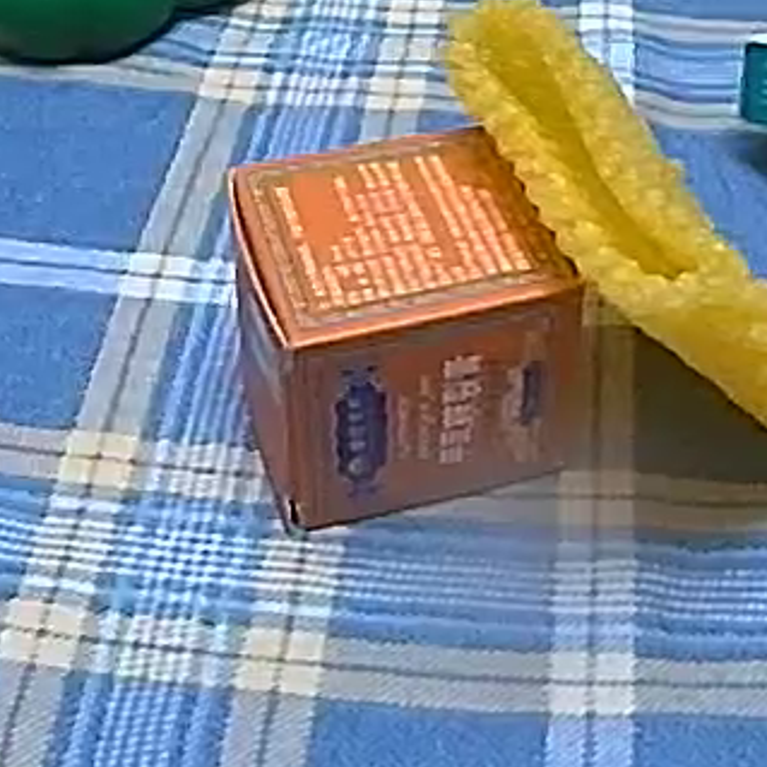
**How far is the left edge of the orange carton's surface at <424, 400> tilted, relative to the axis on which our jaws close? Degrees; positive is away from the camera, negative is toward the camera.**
-17

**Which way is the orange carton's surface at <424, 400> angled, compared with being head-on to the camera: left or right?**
right

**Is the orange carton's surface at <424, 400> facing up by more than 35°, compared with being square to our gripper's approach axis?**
no

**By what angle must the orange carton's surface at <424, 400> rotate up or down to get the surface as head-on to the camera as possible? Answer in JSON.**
{"turn": "up", "degrees": 47}

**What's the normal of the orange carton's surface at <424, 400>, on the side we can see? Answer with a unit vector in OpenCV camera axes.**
[0.29, 0.69, -0.67]

